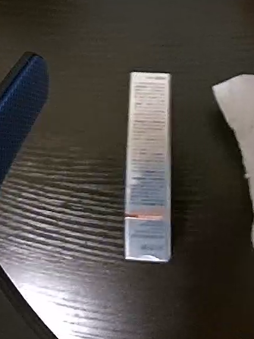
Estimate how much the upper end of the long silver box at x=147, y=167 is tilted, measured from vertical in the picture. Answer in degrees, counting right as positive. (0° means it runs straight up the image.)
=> 2
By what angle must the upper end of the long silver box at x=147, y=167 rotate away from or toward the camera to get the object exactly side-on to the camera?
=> turn it 2° toward the camera
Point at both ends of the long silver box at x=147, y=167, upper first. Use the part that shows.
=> x=151, y=72 and x=145, y=262
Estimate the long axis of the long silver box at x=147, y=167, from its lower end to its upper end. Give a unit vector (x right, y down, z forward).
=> [0.07, -1.00, 0.02]
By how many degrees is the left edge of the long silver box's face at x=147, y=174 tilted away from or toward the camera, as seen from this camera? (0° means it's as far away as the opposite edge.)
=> 4° away
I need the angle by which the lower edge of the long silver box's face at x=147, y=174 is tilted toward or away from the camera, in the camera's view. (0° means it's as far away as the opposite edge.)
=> 1° toward
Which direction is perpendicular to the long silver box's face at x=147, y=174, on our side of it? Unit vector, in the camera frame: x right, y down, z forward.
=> [-0.13, -0.03, -0.99]
